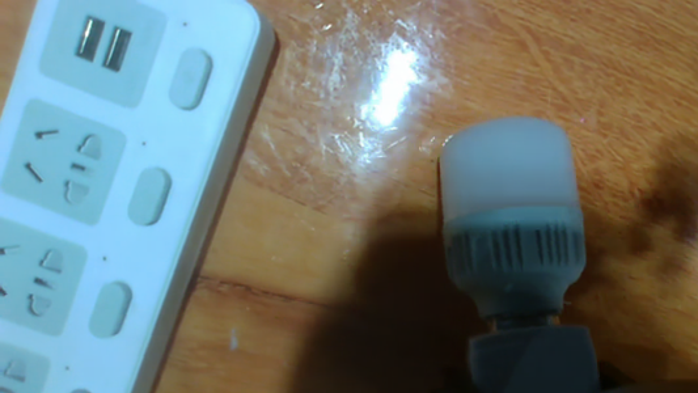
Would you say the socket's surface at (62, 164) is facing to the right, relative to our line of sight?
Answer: Nope.
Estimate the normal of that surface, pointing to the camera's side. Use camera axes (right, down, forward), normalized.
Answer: [-0.08, 0.07, -0.99]
